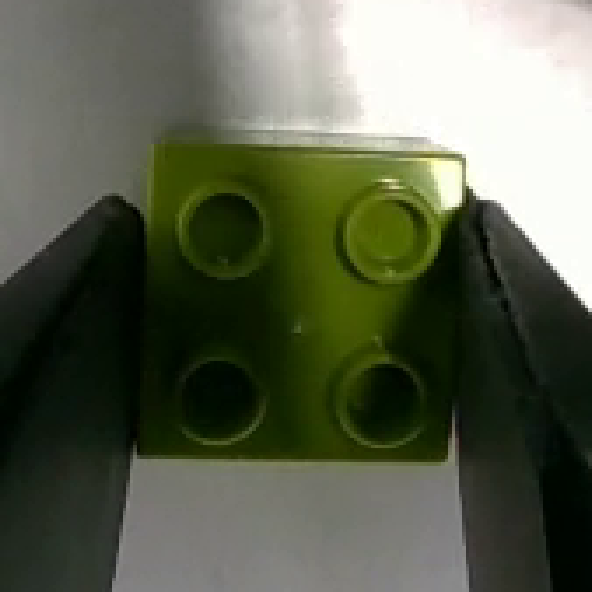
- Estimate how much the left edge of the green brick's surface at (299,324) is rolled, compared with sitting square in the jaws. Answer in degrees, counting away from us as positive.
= -5
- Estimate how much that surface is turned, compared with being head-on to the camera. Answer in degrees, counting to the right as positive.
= 2
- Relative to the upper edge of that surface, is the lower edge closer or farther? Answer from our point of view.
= Farther
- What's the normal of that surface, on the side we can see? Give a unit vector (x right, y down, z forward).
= x=0.03, y=0.14, z=-0.99
